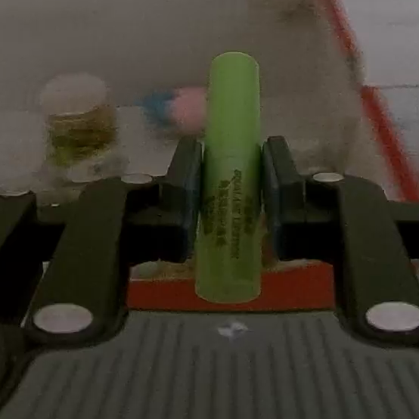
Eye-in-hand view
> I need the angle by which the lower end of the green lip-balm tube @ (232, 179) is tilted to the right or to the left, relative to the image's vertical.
Left by 1°
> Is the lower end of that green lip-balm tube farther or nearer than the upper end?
Nearer
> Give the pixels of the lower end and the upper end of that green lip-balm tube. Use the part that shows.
(229, 304) and (235, 52)
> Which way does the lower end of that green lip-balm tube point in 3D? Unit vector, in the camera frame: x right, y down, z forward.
x=-0.05, y=0.83, z=-0.56
